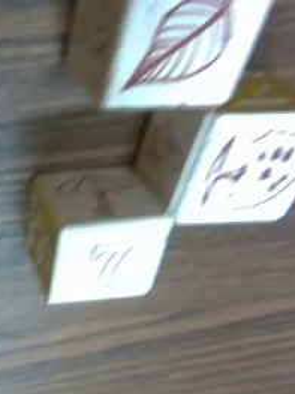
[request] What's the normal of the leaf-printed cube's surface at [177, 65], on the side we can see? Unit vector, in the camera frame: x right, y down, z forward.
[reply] x=0.39, y=0.53, z=-0.75
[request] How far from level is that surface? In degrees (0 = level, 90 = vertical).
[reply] 1 deg
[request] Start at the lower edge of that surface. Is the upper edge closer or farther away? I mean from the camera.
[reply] closer
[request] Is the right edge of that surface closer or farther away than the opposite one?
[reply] farther away
